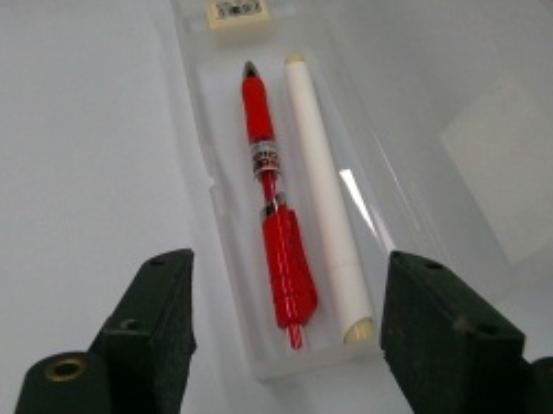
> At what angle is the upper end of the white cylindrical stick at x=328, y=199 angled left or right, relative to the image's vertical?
left by 14 degrees
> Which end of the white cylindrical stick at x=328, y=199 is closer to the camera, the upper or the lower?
the lower end
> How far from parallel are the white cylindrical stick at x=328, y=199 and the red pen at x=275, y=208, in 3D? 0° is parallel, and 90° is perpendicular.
1 degree
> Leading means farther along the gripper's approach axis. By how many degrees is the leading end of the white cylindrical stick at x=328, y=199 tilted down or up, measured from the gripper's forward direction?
up by 43 degrees
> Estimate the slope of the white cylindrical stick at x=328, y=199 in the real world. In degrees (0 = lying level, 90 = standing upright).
0 degrees
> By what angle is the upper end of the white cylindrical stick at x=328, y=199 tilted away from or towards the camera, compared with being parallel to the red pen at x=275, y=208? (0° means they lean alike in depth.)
away from the camera by 1 degree
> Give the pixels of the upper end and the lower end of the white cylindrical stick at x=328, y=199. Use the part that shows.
x=292, y=54 and x=362, y=340
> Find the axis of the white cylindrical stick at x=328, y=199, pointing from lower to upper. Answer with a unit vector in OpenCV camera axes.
x=-0.15, y=-0.82, z=0.55
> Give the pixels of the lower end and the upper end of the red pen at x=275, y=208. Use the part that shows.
x=304, y=347 and x=245, y=63
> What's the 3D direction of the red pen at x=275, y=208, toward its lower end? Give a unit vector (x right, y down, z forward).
x=0.17, y=0.82, z=-0.55
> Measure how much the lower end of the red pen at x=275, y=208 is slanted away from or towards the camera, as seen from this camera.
towards the camera by 36 degrees
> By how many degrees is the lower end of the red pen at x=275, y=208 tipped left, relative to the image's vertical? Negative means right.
-12
